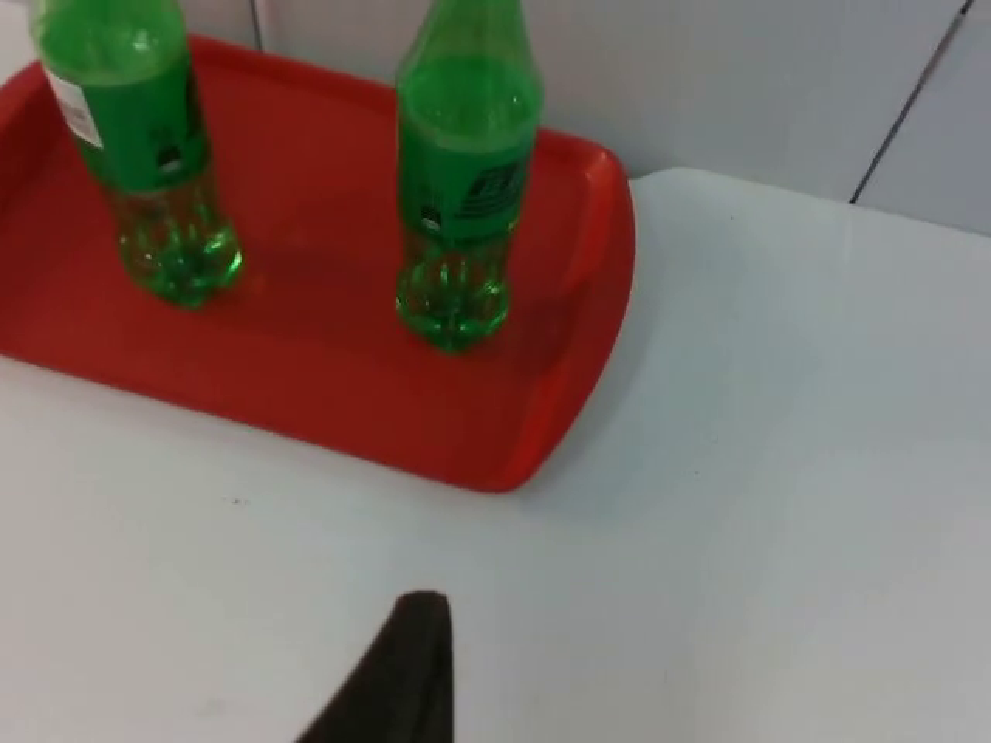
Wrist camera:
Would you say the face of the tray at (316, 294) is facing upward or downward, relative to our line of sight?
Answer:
up
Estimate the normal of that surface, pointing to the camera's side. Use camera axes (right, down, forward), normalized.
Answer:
[0.11, -0.54, -0.84]
